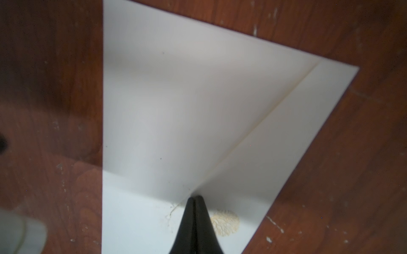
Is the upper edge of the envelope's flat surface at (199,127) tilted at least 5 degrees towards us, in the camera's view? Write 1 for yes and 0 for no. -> 1
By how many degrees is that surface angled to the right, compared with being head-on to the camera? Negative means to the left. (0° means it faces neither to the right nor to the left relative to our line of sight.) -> -7
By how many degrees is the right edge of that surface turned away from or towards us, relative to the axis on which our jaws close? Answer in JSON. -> {"direction": "towards", "degrees": 8}
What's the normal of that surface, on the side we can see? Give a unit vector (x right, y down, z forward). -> x=-0.08, y=0.38, z=-0.92
